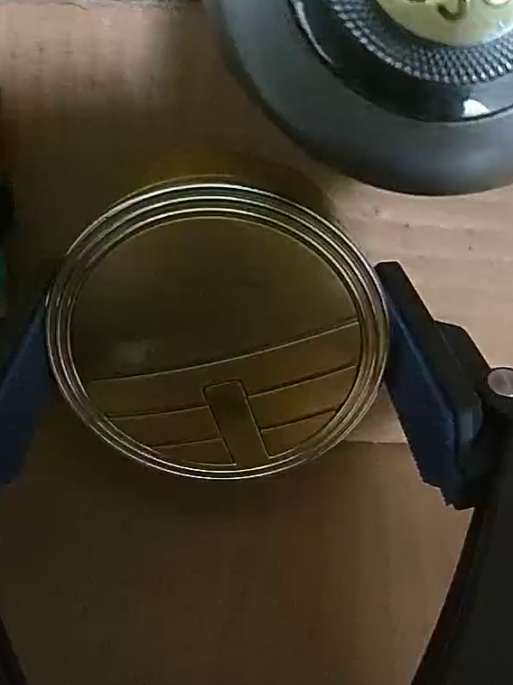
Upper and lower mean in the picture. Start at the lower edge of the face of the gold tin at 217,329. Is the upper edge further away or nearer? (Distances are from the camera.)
Nearer
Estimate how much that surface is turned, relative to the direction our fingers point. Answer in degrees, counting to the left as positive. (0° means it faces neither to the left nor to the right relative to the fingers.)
3
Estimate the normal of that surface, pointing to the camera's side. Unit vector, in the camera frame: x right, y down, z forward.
x=0.01, y=0.47, z=-0.89
